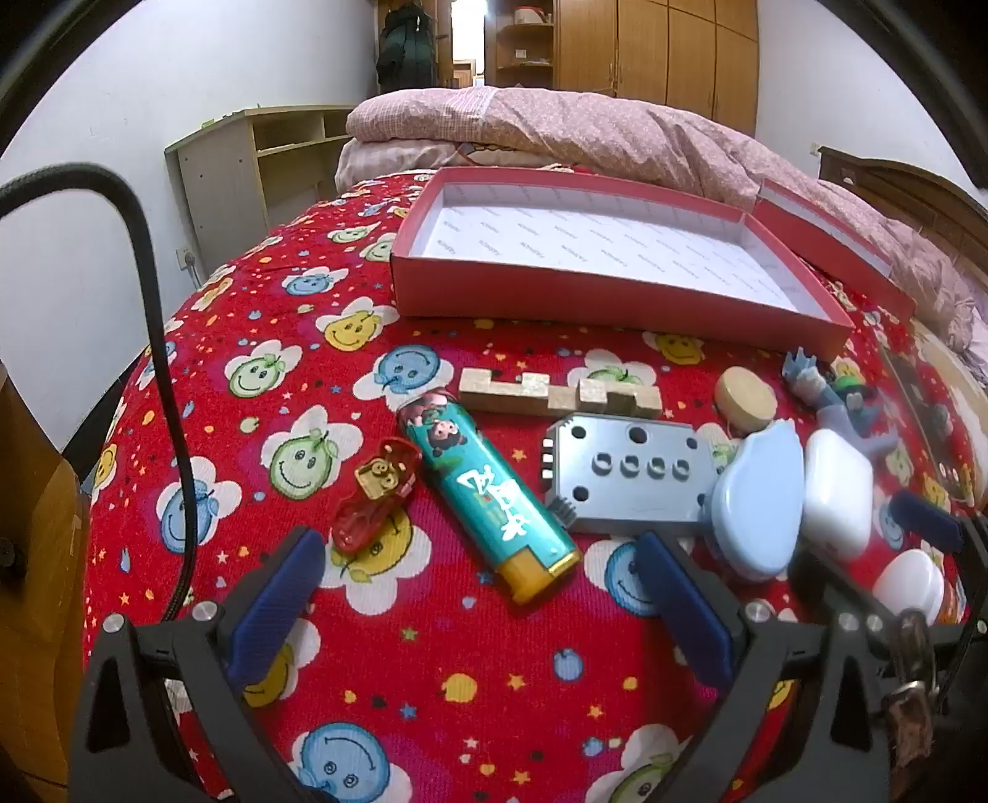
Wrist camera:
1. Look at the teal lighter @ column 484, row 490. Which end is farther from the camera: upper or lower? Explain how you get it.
Ends: upper column 418, row 396; lower column 552, row 583
Axis, lower to upper (right, down, forward): x=-0.54, y=-0.63, z=0.55
Result: Upper.
